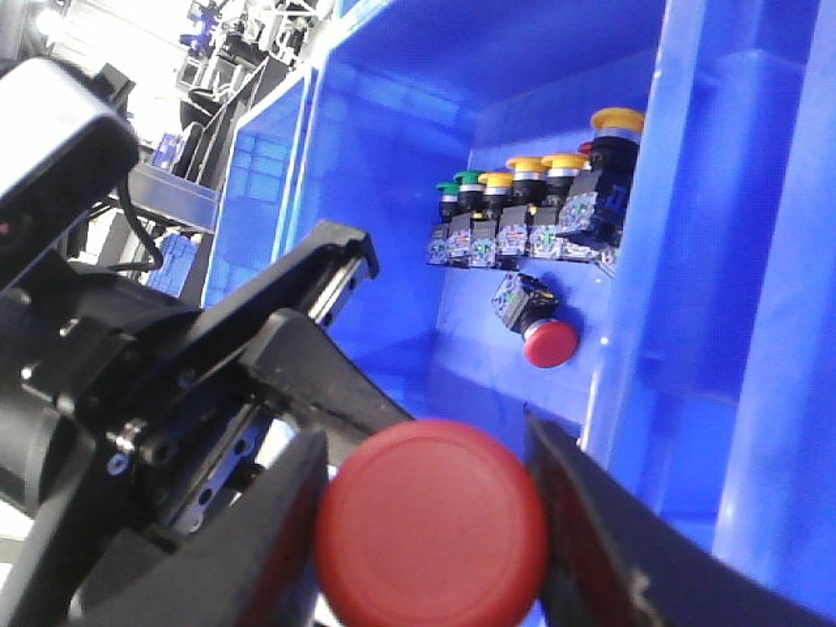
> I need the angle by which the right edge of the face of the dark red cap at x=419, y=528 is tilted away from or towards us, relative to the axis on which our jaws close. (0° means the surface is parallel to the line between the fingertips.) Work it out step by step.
Normal (right, down, forward): x=-0.02, y=-0.47, z=-0.88
Line between the fingertips: x=1.00, y=-0.03, z=-0.01
Result: 0°.
